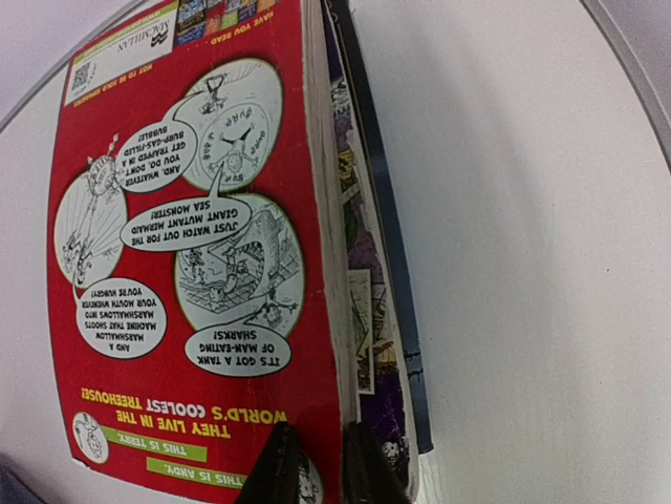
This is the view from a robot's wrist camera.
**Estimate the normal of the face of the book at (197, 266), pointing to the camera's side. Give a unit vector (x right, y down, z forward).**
x=-0.25, y=-0.05, z=-0.97

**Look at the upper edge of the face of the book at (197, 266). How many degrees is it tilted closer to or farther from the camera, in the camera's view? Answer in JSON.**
{"direction": "farther", "degrees": 1}

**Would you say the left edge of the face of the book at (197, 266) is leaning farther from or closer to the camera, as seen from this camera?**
Farther.

